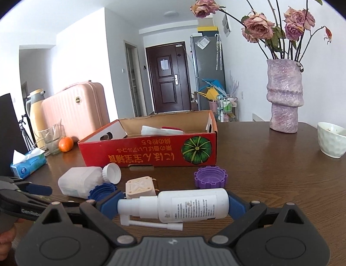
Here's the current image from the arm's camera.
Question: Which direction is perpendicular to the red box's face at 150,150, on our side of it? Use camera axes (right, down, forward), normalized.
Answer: x=-0.16, y=0.37, z=-0.91

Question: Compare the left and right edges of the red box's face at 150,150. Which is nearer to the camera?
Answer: right

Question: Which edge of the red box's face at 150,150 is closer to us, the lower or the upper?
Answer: upper

